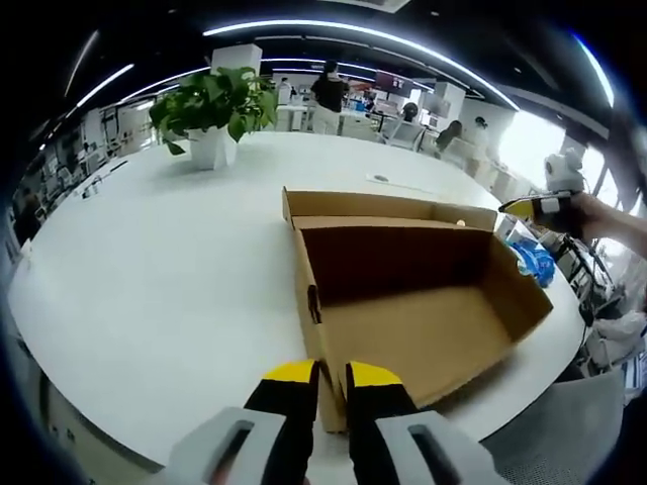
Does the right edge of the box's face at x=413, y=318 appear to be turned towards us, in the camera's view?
No.
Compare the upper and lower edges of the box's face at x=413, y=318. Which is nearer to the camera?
Lower.
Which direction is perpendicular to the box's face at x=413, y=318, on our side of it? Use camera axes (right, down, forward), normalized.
(0.12, -0.76, -0.64)
